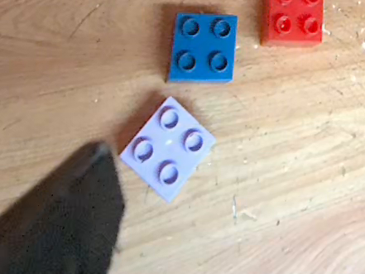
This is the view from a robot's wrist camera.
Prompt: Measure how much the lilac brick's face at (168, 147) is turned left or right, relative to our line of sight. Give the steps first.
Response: Normal (right, down, forward): [0.10, -0.01, -1.00]
Result: Right by 4°.

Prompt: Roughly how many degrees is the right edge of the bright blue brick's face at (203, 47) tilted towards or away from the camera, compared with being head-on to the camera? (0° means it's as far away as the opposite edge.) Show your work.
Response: Normal (right, down, forward): [0.02, 0.02, -1.00]
Result: Away from the camera by 3°.

